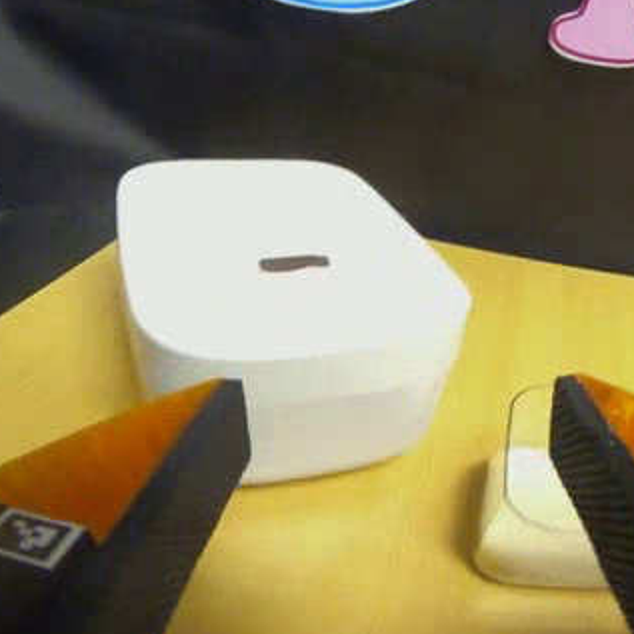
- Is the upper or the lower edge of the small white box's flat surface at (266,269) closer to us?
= the lower edge
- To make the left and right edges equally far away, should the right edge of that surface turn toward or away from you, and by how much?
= turn it toward me by 7°
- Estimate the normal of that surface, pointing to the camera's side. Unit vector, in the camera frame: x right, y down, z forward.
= (0.09, -0.80, -0.59)
